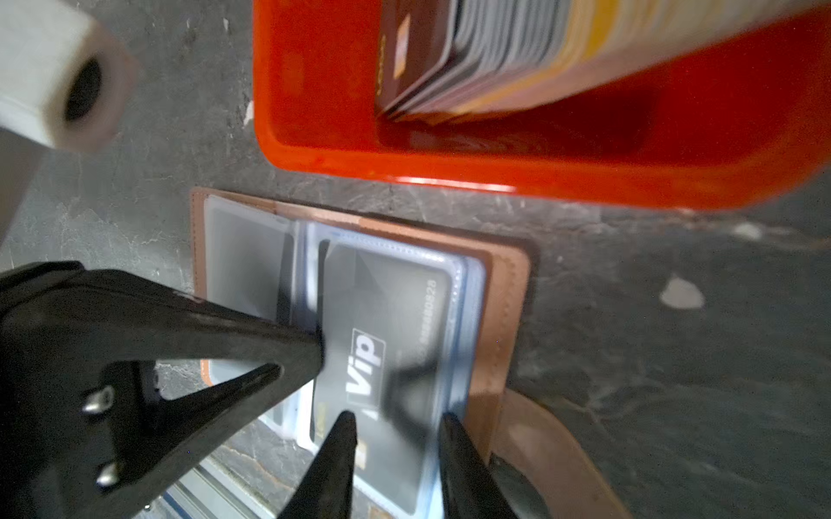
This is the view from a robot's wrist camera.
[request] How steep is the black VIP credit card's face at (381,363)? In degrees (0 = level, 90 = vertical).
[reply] 1 degree
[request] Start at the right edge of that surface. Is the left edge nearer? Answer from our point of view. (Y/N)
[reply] N
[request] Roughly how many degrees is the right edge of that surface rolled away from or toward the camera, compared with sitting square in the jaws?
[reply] Toward by 28 degrees
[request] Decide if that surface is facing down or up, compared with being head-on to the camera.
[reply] Down
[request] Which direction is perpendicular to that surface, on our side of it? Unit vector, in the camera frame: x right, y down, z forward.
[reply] (-0.41, 0.12, -0.90)
